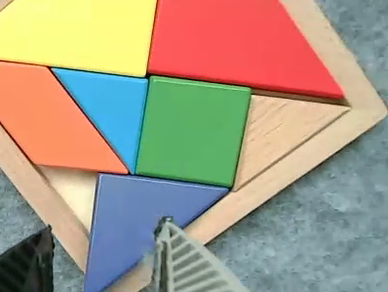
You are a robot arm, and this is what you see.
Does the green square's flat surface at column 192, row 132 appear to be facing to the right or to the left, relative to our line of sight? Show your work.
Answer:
Normal (right, down, forward): x=0.21, y=0.08, z=-0.98
Result: right
